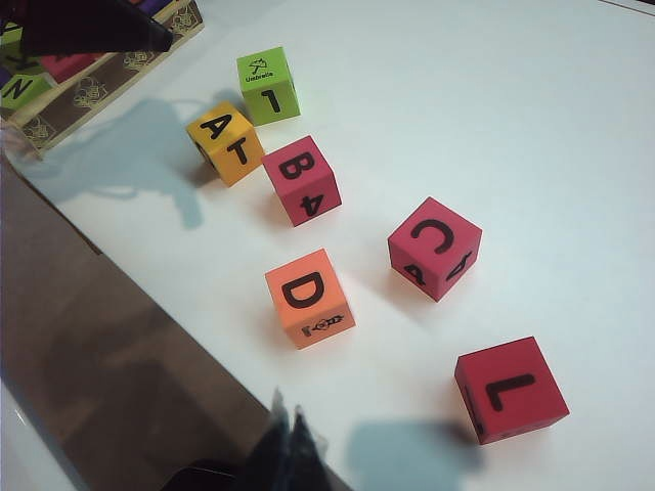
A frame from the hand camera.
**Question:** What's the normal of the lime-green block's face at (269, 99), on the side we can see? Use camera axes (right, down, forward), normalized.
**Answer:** x=0.18, y=0.85, z=-0.50

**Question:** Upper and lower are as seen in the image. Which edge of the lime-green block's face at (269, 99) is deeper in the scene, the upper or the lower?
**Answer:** lower

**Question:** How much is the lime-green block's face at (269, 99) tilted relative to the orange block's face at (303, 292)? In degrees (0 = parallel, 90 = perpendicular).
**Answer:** 89 deg

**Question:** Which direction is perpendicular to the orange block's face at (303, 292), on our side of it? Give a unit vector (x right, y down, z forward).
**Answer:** x=-0.18, y=-0.48, z=-0.86

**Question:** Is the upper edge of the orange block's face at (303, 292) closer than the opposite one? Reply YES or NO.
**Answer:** NO

